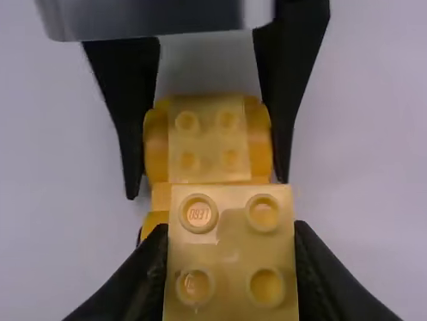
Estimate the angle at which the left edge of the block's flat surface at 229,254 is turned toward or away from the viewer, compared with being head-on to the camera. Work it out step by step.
Normal (right, down, forward): (-0.07, -0.29, -0.95)
Result: Away by 2 degrees
